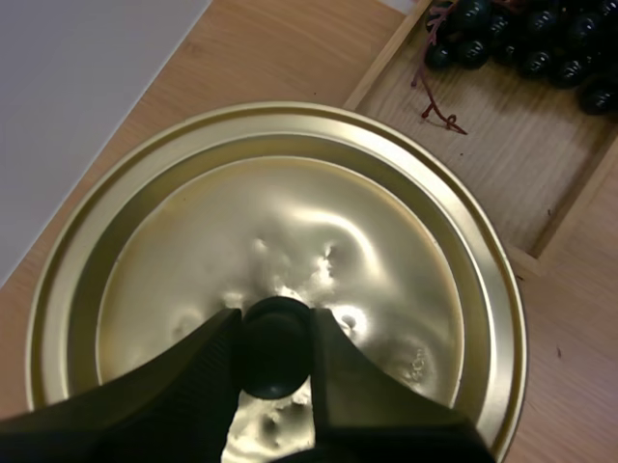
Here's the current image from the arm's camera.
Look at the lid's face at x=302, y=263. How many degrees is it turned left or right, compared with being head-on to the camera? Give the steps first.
Normal (right, down, forward): (-0.03, -0.07, -1.00)
Result: 3° left
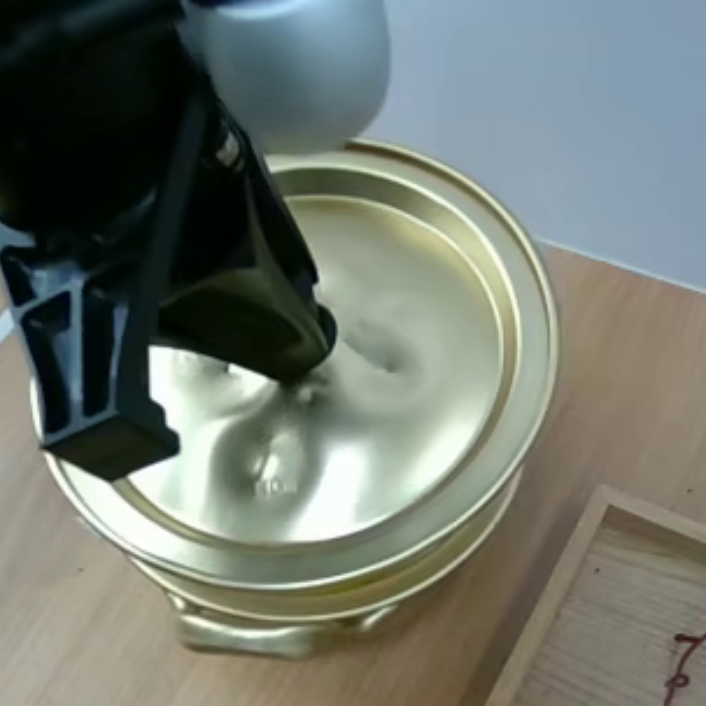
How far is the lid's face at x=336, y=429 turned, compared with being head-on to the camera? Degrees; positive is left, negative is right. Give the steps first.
Normal (right, down, forward): (-0.11, -0.59, -0.80)
Result: 8
